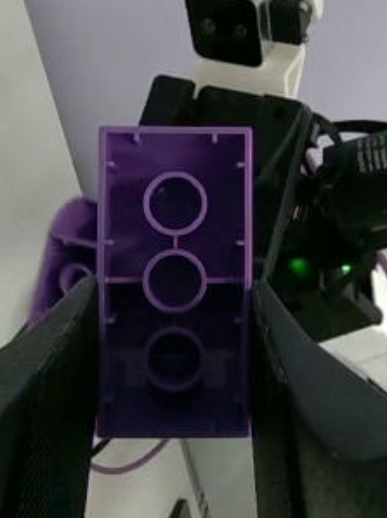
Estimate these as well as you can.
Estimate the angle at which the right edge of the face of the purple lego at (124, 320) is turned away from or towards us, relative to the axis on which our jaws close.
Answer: 1° away.
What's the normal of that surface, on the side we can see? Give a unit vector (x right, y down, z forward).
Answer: x=0.00, y=0.02, z=-1.00
